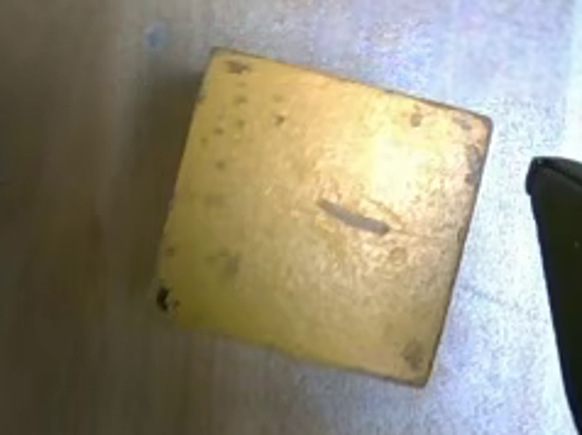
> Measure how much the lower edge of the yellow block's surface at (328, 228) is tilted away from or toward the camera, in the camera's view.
away by 2 degrees
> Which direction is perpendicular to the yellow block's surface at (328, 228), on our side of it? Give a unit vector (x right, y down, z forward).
(-0.02, 0.03, -1.00)
